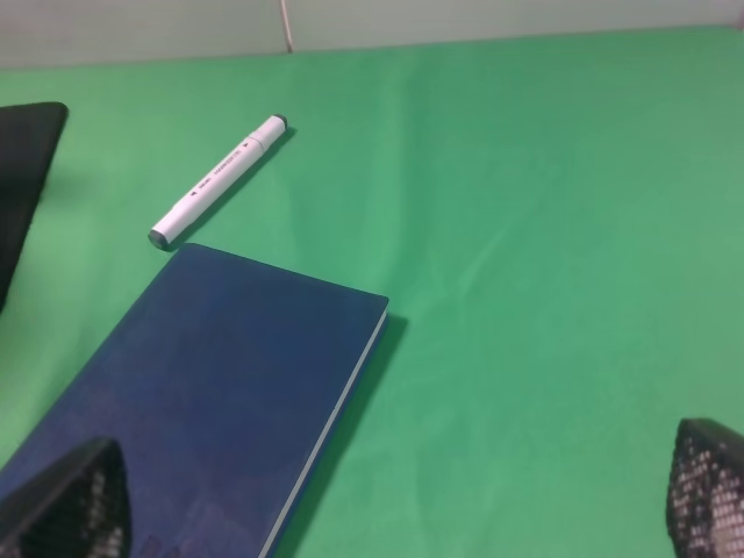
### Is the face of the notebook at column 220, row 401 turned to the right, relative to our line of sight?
no

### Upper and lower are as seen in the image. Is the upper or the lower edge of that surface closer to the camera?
lower

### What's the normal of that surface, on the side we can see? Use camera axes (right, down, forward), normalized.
[-0.08, -0.64, -0.77]

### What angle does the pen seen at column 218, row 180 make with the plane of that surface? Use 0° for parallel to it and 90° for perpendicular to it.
1 degree

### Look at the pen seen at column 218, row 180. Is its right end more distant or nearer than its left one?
more distant

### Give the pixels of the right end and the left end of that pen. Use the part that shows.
column 284, row 119 and column 152, row 242

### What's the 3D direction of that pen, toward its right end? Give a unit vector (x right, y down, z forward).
[0.52, -0.67, 0.53]

